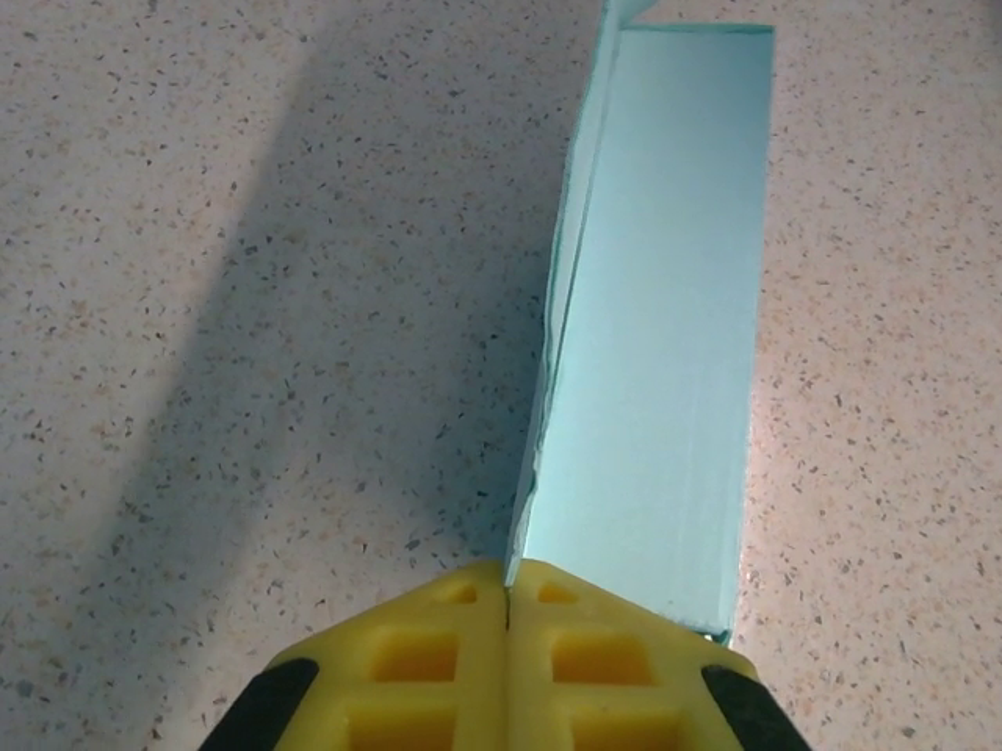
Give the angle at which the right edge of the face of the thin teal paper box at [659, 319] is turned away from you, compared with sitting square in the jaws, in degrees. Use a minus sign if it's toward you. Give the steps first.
Normal (right, down, forward): x=-0.01, y=-0.32, z=-0.95
Line between the fingertips: x=1.00, y=0.00, z=-0.02
Result: 1
